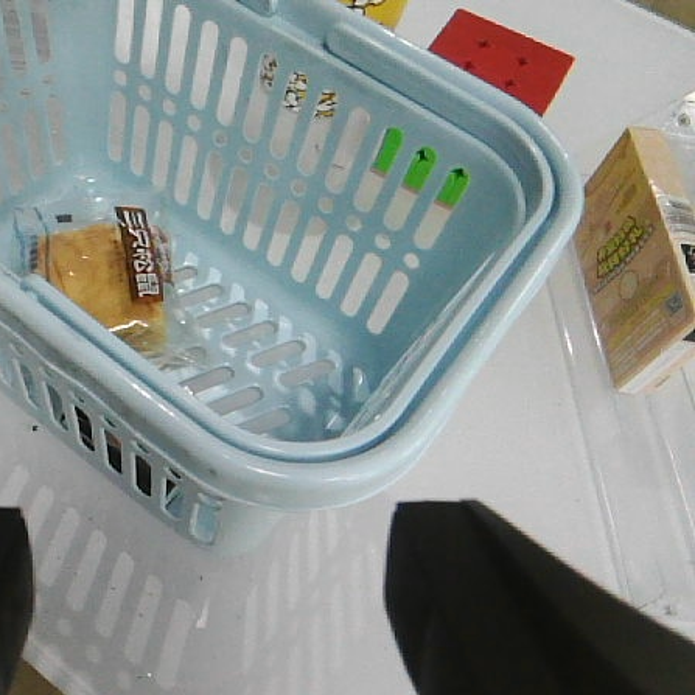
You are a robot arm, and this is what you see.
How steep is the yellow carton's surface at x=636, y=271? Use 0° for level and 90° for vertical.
90 degrees
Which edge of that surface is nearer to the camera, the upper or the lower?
Lower
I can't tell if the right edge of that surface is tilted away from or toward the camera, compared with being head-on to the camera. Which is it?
Toward
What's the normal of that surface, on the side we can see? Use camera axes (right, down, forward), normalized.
[-0.96, -0.10, -0.26]
